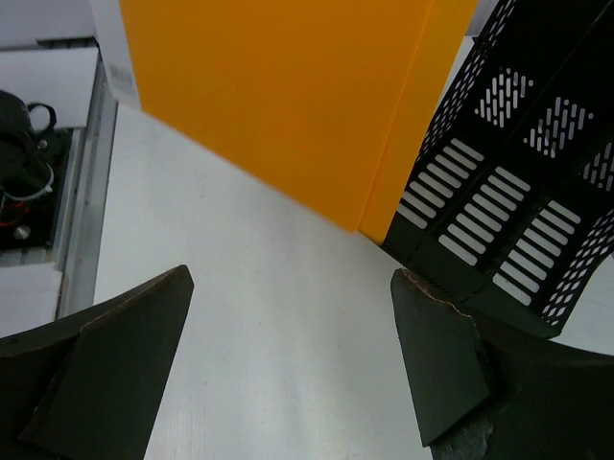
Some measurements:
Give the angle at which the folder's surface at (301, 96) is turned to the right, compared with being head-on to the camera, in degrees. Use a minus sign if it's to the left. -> -37
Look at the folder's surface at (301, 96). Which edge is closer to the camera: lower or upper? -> The upper edge.
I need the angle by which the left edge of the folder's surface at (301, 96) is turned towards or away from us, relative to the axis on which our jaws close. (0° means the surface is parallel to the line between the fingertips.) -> 34° away from us.
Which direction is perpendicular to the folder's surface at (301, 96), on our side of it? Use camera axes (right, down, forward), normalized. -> x=-0.57, y=0.54, z=-0.62
